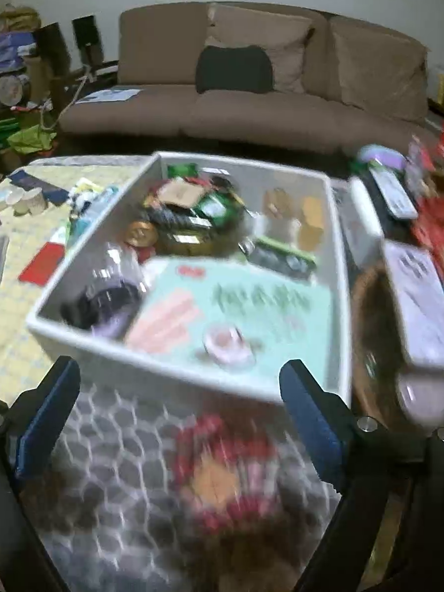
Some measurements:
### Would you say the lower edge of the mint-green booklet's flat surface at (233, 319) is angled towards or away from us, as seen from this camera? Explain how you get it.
Normal (right, down, forward): x=-0.01, y=-0.66, z=-0.75
Result: towards us

